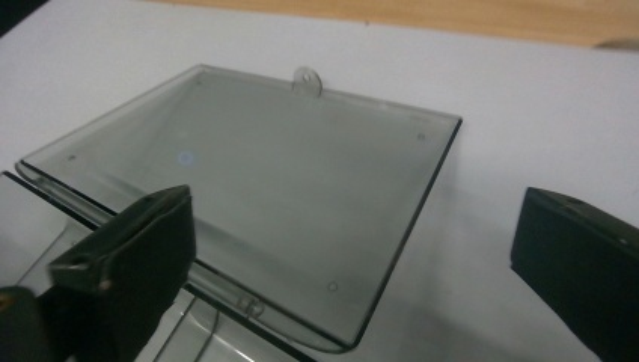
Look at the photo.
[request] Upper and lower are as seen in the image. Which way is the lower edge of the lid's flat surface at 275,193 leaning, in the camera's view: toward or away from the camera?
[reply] toward
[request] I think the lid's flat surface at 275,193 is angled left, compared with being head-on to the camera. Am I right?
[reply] yes
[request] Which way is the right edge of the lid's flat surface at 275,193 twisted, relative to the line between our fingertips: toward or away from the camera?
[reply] toward
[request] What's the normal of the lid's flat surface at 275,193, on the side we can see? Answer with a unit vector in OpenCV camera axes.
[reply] [-0.22, -0.52, -0.82]
